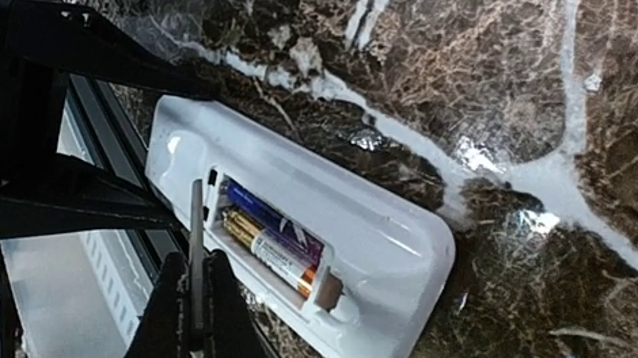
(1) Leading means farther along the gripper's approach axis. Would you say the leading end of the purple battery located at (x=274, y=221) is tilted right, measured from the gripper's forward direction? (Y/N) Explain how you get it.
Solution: Ends: left (x=224, y=185); right (x=324, y=256)
Axis, right to left (right, down, forward): (-0.76, -0.44, 0.48)
Fingers: (-0.21, -0.68, 0.70)
Result: N
